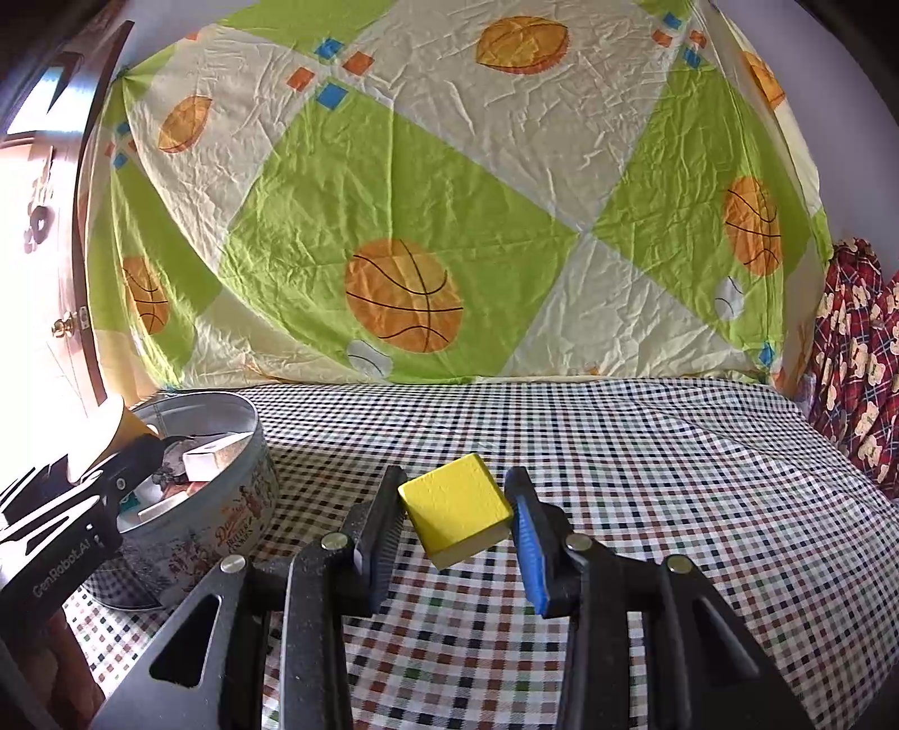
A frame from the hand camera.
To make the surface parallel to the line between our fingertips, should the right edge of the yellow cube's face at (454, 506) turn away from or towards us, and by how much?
turn it away from us by 6 deg
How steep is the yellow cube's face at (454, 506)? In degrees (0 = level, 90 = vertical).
33 deg
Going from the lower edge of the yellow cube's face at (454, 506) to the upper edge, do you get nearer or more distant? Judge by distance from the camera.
more distant
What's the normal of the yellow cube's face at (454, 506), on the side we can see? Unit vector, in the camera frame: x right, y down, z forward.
[-0.10, -0.62, -0.78]
